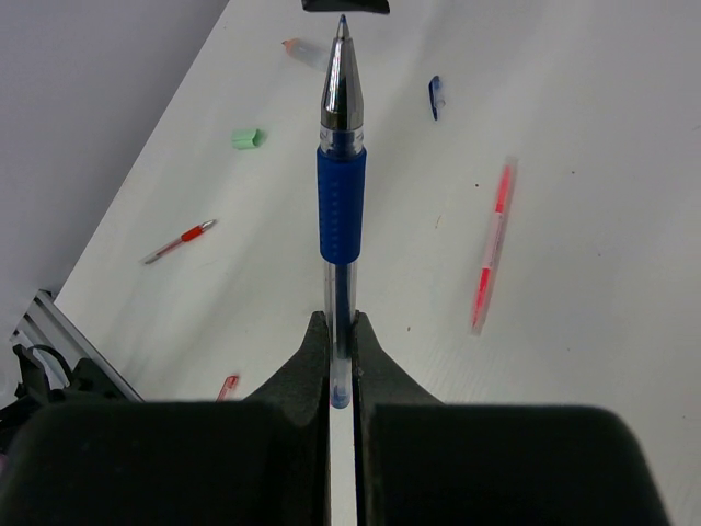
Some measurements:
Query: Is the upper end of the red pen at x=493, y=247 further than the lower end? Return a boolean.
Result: True
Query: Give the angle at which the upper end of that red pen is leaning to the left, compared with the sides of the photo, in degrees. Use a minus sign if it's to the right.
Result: -12
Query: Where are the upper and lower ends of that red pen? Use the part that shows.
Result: x=512, y=157 and x=474, y=334
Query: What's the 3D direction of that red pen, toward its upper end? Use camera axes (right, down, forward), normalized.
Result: (0.28, -0.94, 0.22)
